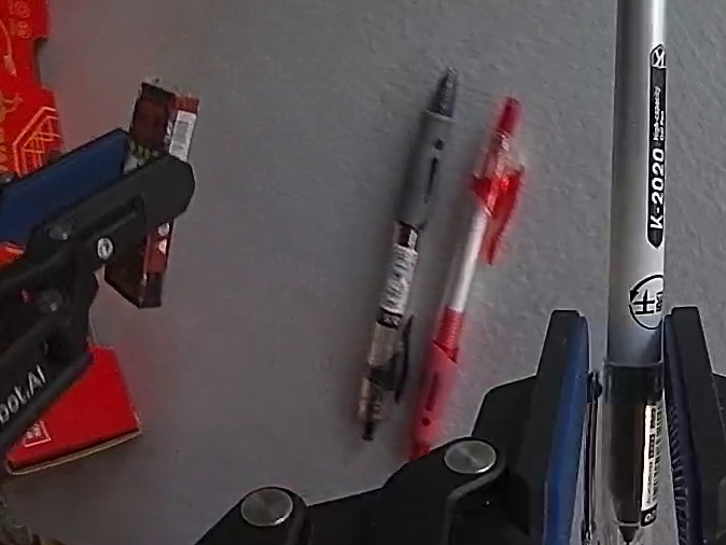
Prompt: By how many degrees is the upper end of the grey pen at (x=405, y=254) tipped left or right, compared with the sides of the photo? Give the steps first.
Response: Ends: upper (x=447, y=68); lower (x=374, y=441)
Result: 11 degrees right

